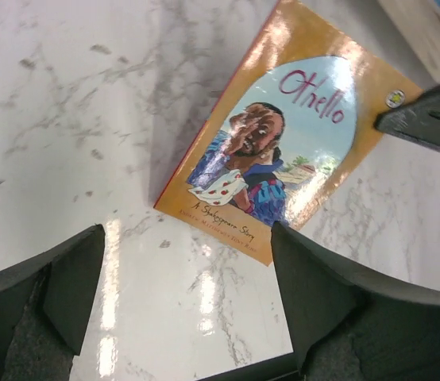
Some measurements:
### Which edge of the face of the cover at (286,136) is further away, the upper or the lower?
Lower

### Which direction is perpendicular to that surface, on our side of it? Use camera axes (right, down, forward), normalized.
[0.05, 0.40, -0.92]

